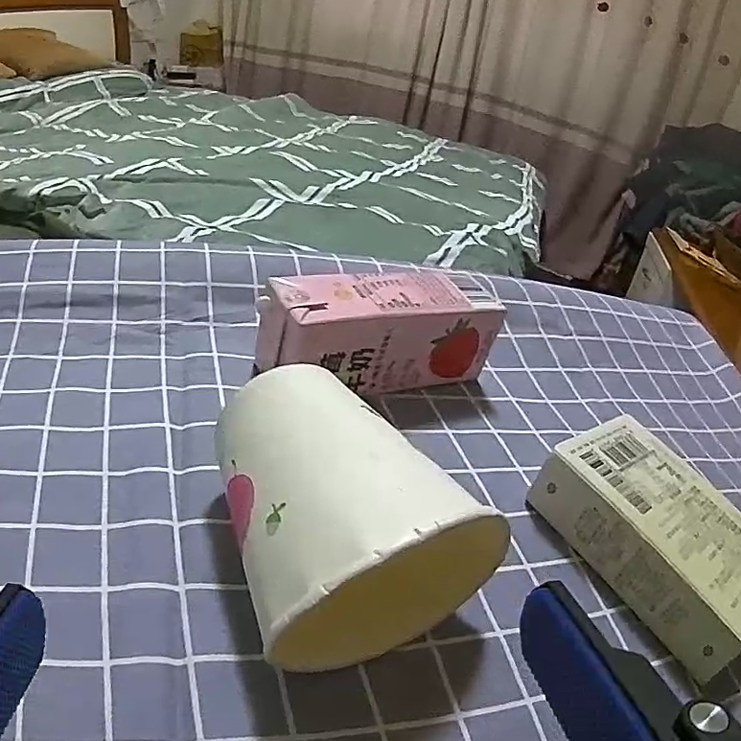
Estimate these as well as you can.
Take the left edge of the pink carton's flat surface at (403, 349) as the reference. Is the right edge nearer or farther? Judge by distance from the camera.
Farther.

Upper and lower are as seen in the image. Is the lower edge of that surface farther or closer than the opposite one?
Farther.

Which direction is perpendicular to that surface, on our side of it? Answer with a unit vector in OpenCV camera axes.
x=0.47, y=0.59, z=-0.66

